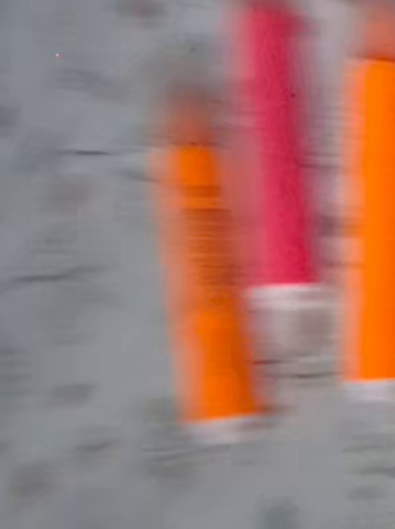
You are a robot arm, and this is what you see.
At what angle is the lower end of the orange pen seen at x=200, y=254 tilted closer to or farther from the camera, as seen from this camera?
25° closer
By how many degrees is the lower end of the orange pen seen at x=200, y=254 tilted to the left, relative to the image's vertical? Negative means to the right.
-6
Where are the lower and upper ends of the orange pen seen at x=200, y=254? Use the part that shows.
x=220, y=440 and x=178, y=62
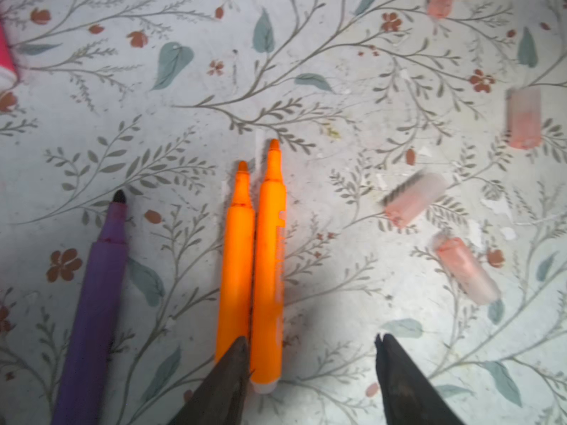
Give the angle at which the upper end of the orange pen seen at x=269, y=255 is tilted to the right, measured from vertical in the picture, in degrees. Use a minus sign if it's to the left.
2
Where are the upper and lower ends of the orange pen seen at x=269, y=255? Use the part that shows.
x=274, y=139 and x=264, y=393
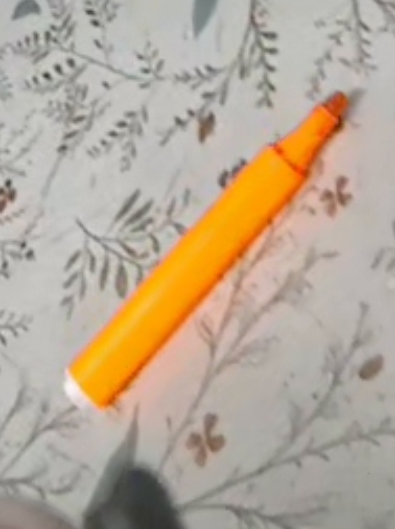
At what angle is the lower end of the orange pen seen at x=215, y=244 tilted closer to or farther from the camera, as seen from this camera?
9° farther
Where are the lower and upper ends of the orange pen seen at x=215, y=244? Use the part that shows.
x=80, y=397 and x=345, y=95
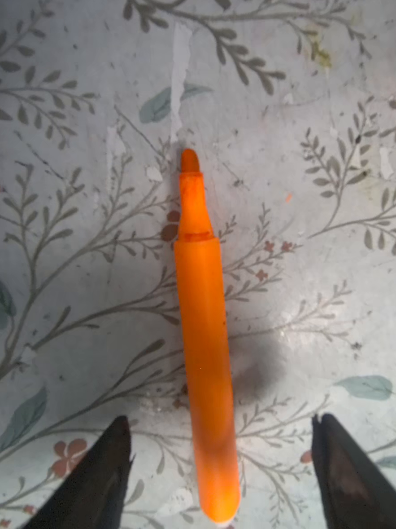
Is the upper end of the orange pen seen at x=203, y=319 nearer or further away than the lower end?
nearer
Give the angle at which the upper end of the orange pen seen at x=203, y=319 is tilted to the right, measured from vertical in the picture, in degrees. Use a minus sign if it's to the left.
-5
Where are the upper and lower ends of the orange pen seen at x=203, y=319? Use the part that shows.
x=187, y=149 and x=223, y=525
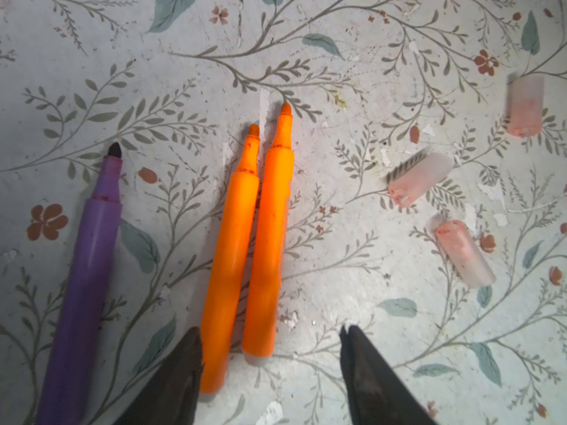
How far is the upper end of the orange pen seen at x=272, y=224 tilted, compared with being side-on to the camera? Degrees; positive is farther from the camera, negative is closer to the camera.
2
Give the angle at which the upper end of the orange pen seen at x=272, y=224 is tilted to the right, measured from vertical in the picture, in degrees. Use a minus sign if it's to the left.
7
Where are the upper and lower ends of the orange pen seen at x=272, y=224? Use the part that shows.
x=287, y=103 and x=255, y=357
